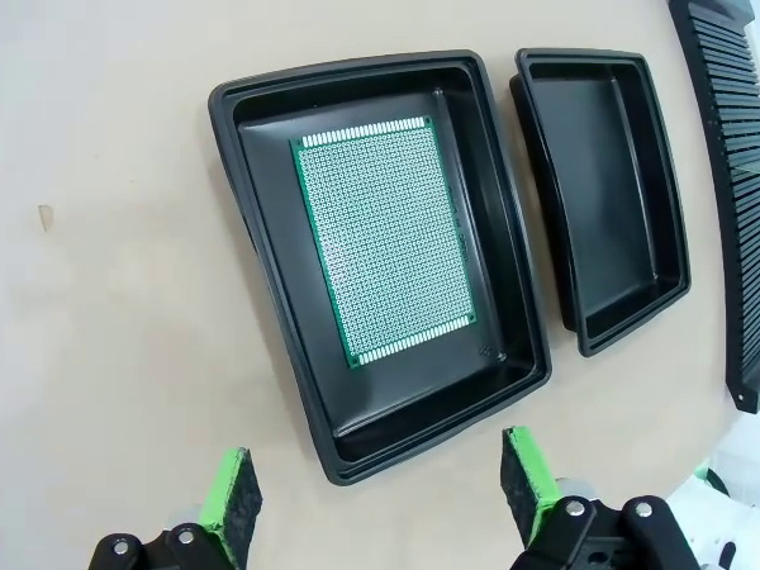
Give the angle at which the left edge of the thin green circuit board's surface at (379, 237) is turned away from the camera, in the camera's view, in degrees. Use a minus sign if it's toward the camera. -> -22
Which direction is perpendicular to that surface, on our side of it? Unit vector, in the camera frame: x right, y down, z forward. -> x=0.38, y=0.07, z=-0.92
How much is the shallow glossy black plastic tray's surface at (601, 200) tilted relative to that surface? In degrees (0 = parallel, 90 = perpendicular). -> 1 degree.
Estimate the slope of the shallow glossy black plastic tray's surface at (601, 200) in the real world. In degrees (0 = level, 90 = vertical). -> 1 degree.
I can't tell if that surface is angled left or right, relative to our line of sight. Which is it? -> Right.
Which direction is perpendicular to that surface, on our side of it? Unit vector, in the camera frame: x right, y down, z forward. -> x=0.36, y=0.07, z=-0.93
